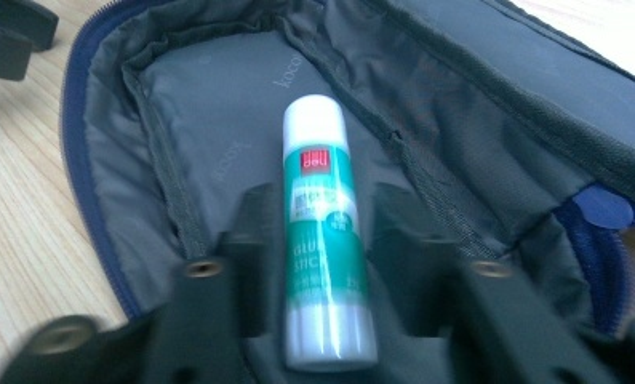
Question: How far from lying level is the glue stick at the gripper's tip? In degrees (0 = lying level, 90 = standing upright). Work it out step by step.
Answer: Ends: lower (x=328, y=370); upper (x=313, y=95)
Axis, upper to lower (right, down, forward): [0.05, 0.85, -0.53]
Up: [-0.07, -0.51, -0.85]
Result: 1 degree

